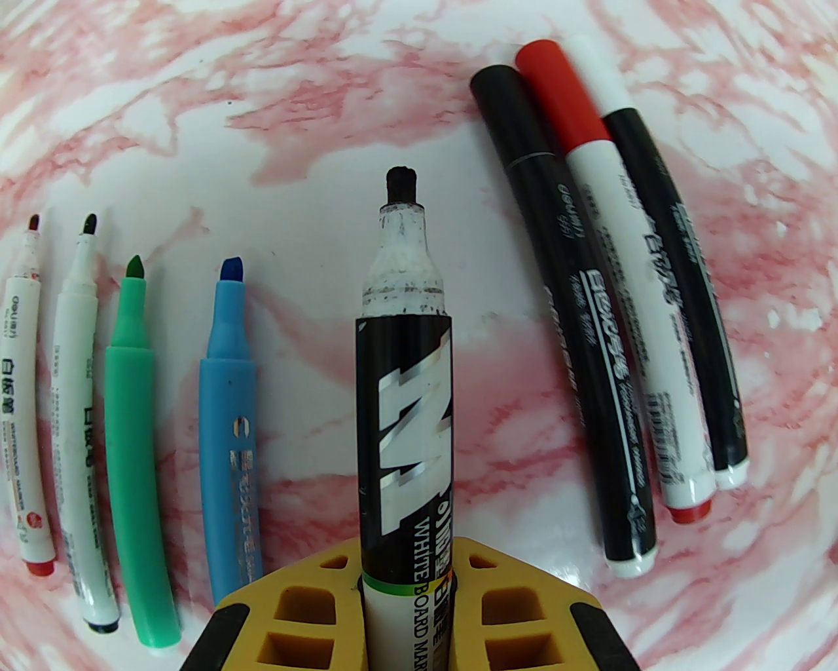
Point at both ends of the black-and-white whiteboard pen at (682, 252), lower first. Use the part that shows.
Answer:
(731, 488) and (575, 36)
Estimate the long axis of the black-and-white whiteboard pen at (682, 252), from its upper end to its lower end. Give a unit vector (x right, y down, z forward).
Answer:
[0.27, 0.96, -0.10]
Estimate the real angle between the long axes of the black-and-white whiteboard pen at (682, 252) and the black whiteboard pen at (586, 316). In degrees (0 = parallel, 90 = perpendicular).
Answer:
1 degree
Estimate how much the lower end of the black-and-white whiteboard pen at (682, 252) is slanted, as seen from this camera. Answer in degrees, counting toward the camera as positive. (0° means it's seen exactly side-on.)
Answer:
7
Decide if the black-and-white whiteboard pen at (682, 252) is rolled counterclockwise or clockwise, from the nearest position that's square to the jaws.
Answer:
counterclockwise
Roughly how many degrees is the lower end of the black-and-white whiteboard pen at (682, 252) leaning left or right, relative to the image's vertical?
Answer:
right by 19 degrees
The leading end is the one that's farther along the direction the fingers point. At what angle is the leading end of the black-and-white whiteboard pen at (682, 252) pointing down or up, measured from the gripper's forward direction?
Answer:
up by 56 degrees
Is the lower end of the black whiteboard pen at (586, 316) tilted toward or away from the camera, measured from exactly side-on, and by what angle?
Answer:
toward by 3 degrees
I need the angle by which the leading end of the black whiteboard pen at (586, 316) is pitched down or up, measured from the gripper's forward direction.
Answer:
up by 56 degrees
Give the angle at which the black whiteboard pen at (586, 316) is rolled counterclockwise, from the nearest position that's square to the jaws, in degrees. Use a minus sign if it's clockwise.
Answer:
17
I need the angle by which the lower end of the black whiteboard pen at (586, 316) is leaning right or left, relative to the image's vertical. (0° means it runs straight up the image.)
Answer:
right by 15 degrees
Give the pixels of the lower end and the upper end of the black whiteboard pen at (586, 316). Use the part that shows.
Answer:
(632, 576) and (491, 66)
